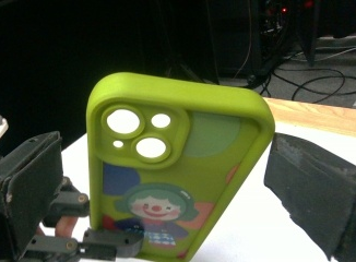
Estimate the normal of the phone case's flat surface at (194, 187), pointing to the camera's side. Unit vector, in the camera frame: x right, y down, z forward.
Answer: (0.02, 0.64, -0.76)
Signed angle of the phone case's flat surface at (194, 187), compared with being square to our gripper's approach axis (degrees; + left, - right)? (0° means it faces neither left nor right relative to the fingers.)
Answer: 7
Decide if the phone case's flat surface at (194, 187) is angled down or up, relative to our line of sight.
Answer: Down.
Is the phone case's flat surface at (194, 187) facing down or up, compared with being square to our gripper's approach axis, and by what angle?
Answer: Down by 22 degrees.
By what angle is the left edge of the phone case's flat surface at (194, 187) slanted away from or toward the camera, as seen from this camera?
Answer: Toward the camera by 5 degrees.
